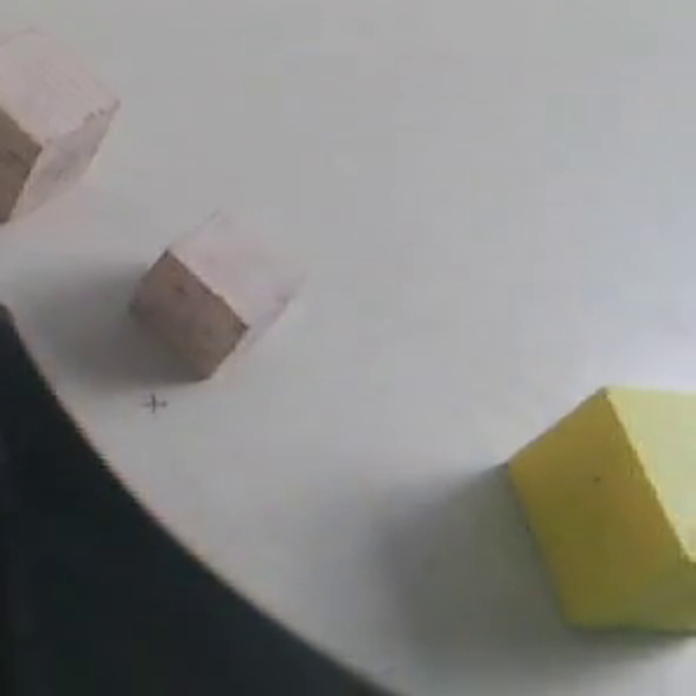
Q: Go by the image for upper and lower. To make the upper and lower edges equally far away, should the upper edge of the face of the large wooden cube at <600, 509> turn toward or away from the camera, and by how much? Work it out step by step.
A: Normal (right, down, forward): [-0.83, -0.08, -0.56]
Result: Turn it toward the camera by 1 degree.
